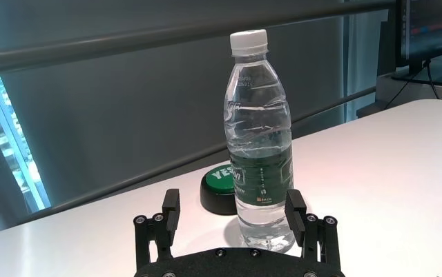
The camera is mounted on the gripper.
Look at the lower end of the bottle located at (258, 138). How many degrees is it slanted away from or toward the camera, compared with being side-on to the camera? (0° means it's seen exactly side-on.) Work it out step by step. Ends: lower (265, 252); upper (251, 30)
Axis, upper to lower (right, down, forward): [0.09, 0.95, 0.29]
Result: 21 deg away
